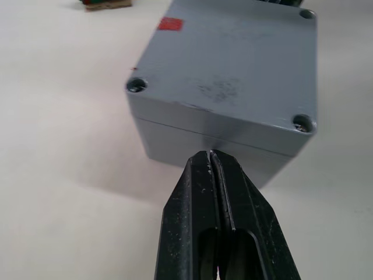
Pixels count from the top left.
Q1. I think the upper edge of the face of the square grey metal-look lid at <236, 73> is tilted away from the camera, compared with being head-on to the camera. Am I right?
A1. Yes.

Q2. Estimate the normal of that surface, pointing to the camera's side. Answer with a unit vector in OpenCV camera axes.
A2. (0.02, -0.51, -0.86)

